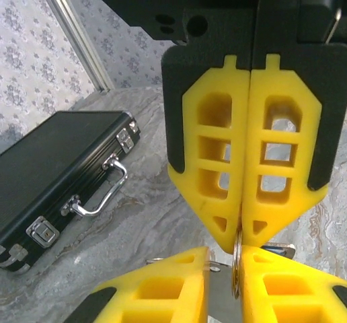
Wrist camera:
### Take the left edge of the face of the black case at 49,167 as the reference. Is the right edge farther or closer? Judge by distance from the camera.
Closer

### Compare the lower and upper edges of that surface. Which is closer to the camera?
Lower

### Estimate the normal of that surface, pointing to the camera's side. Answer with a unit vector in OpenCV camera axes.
(-0.31, -0.73, -0.61)

